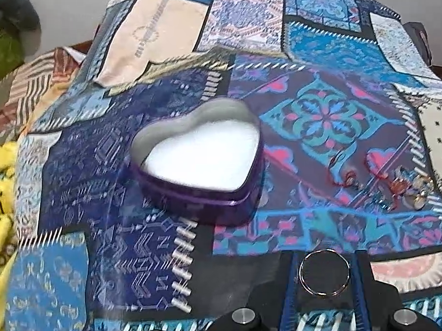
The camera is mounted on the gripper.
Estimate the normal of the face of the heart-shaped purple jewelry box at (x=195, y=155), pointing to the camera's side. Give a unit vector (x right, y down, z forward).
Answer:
[-0.19, -0.70, -0.69]
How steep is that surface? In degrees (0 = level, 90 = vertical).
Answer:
10 deg.
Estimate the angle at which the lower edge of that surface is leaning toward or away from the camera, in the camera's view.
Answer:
48 deg toward.
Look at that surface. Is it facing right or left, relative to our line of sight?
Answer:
Left.
